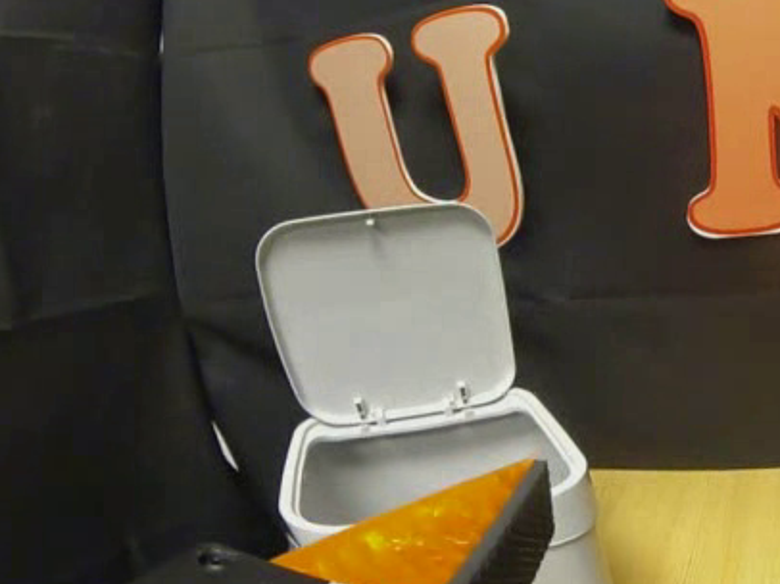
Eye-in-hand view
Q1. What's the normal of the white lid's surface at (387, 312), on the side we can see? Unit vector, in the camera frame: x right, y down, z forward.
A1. x=0.08, y=0.32, z=-0.95

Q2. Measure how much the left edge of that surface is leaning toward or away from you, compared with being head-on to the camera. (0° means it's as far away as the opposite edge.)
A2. Toward me by 5 deg.

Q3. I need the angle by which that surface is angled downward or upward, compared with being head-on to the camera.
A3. Downward by 20 deg.

